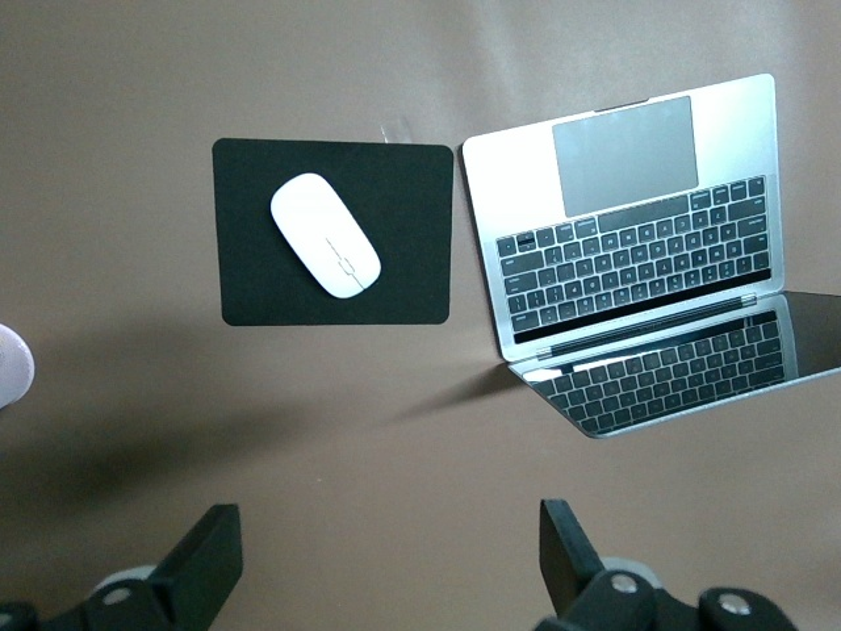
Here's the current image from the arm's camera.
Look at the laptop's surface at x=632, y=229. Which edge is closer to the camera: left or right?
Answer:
the left edge
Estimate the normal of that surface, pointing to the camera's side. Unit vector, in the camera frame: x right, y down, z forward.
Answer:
[0.12, 0.20, -0.97]
